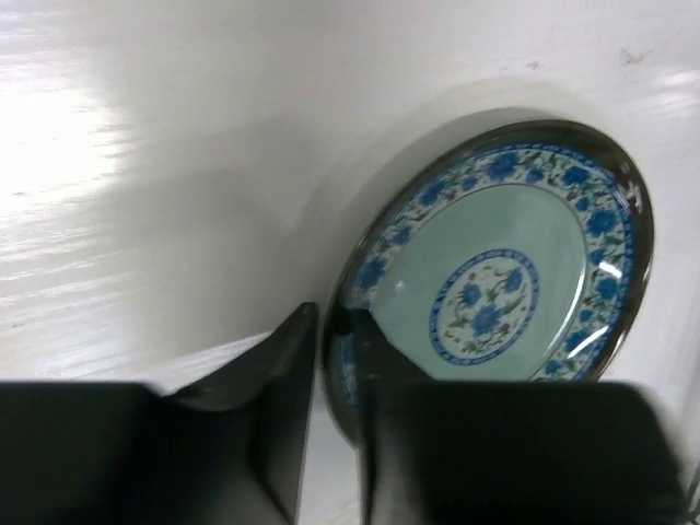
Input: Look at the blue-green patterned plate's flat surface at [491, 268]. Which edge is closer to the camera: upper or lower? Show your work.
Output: Normal (right, down, forward): (0.33, 0.39, -0.86)
Result: Upper
